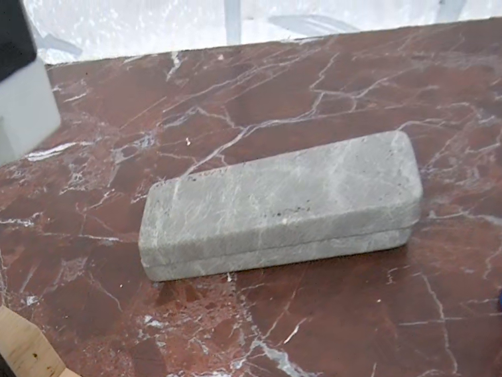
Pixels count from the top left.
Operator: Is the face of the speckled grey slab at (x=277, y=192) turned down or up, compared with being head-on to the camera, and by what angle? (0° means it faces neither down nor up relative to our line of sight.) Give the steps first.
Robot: Normal (right, down, forward): [-0.15, -0.81, -0.56]
Result: Up by 54 deg.
